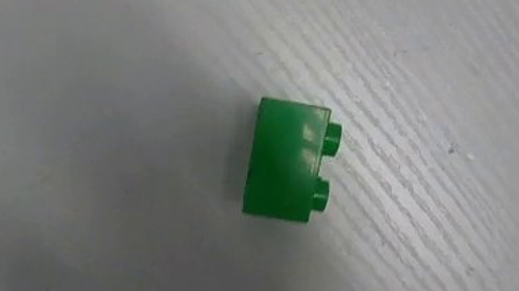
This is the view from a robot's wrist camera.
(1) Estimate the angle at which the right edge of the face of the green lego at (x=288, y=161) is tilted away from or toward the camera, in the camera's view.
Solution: 6 degrees away from the camera.
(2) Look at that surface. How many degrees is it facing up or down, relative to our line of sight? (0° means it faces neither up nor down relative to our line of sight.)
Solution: 3 degrees down.
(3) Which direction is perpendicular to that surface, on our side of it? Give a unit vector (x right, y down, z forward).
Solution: x=0.05, y=0.02, z=-1.00
